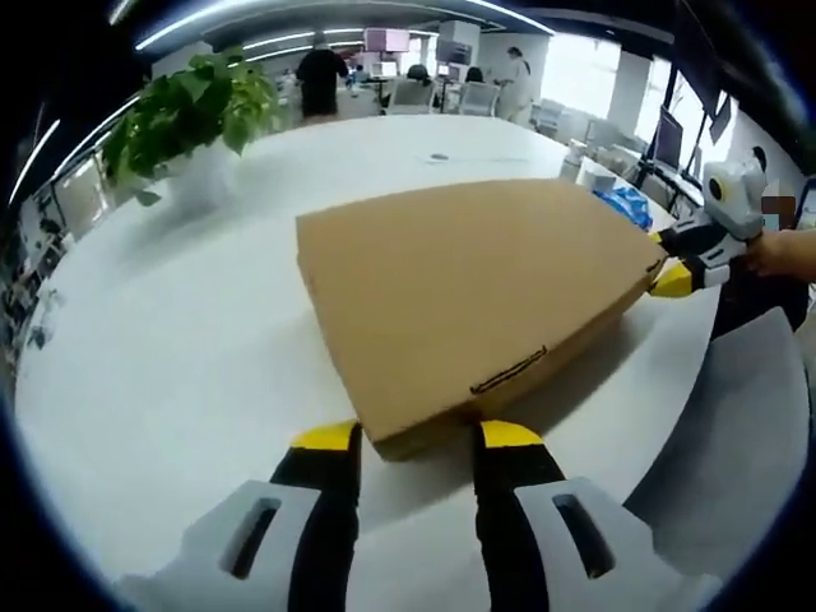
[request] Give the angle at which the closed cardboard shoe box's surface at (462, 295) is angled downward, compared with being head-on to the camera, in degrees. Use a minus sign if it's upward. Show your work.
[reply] Normal (right, down, forward): (0.03, -0.63, -0.77)
Result: -42
